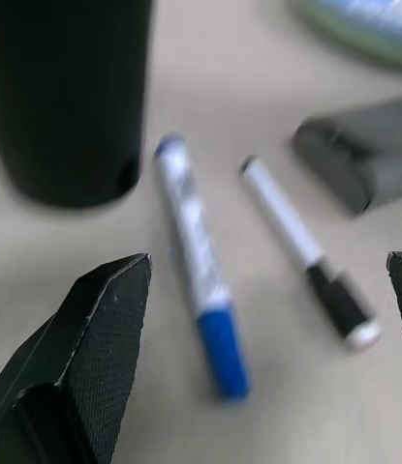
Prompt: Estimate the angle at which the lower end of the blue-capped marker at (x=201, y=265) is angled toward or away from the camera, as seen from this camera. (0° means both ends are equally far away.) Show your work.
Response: Ends: lower (x=239, y=399); upper (x=165, y=136)
Axis, upper to lower (right, down, forward): [0.22, 0.74, -0.64]
Result: 40 degrees toward the camera

